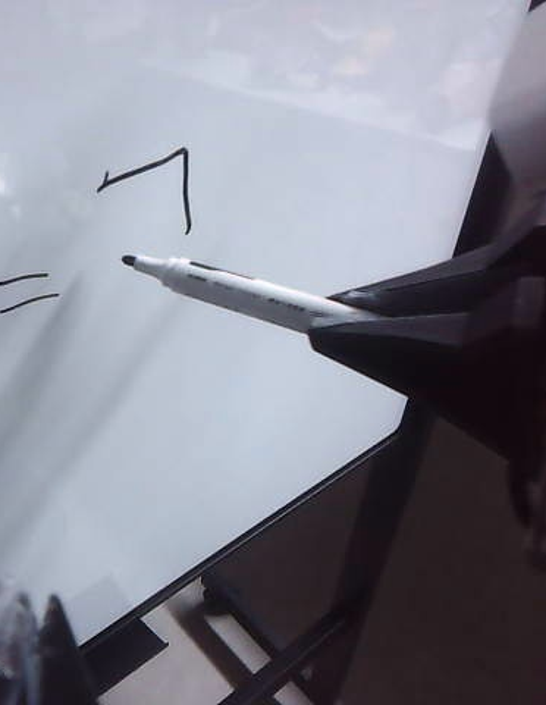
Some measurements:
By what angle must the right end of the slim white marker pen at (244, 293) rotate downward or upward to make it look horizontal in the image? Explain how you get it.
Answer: Ends: right (376, 329); left (121, 260)
Result: Turn it 15 degrees up.
